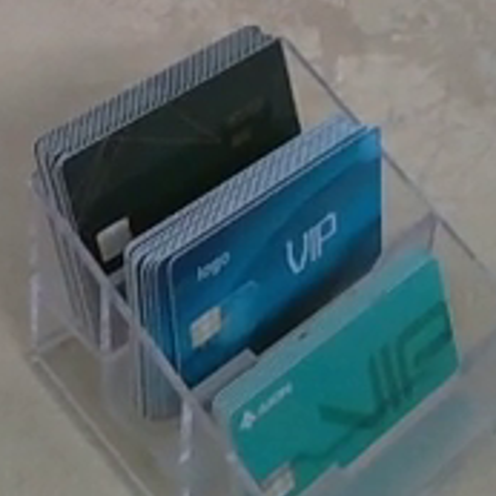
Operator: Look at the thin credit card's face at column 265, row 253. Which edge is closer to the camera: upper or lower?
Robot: Upper.
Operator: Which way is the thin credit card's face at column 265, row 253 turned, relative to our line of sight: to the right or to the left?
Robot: Right.
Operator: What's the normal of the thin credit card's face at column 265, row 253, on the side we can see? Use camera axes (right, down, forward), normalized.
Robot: [0.74, 0.34, -0.57]
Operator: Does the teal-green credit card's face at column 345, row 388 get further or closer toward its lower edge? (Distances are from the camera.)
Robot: Further.
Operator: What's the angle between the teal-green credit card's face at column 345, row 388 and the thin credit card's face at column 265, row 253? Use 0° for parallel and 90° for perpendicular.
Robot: 13 deg.
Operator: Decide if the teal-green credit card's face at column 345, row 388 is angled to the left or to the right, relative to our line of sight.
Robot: Right.
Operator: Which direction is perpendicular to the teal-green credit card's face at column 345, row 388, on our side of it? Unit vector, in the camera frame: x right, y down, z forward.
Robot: [0.72, 0.15, -0.68]
